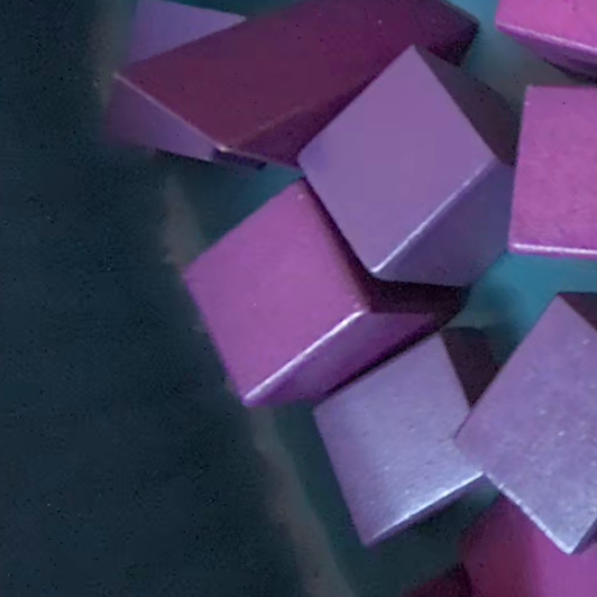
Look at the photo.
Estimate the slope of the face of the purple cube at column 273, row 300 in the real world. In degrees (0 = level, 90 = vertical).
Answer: 5 deg
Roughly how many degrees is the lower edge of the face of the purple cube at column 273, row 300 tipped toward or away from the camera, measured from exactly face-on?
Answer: toward the camera by 4 deg
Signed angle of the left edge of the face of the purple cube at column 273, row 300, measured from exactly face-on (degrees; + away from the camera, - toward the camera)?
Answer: 46
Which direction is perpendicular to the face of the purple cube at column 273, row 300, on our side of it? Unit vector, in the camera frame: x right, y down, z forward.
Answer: (-0.70, -0.05, -0.71)
